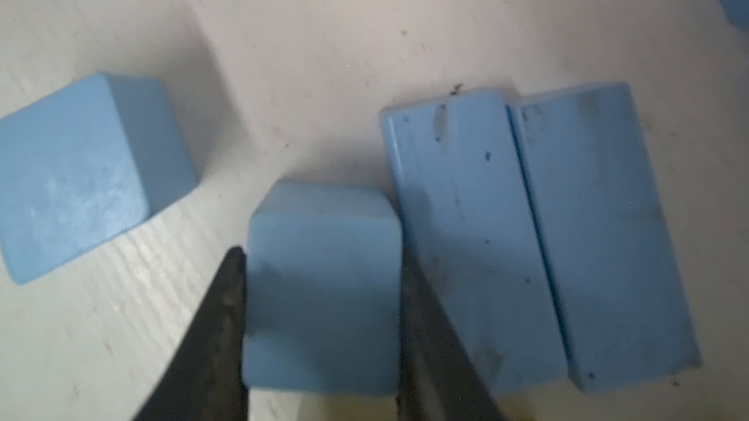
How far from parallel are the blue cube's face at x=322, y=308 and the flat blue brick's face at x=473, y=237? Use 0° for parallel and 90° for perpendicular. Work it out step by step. Normal (right, down, forward): x=0.07, y=0.13, z=-0.99
Other normal: x=0.13, y=0.25, z=-0.96
Result: 8°.
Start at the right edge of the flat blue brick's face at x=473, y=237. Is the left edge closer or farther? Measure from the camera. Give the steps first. Normal (right, down, forward): x=0.13, y=0.25, z=-0.96
Result: Closer.
